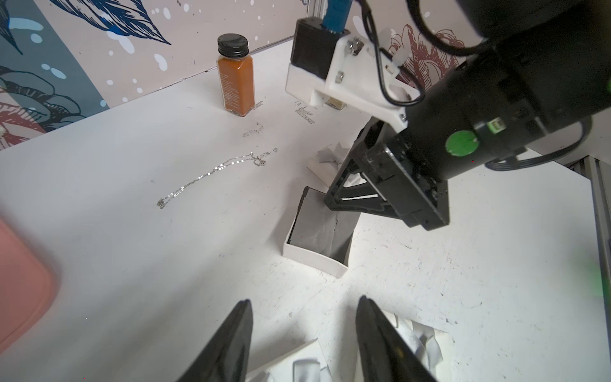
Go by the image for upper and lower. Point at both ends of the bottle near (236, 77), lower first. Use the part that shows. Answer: (241, 116) and (230, 33)
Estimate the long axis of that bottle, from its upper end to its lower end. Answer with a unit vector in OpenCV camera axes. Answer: x=-0.10, y=0.62, z=0.78
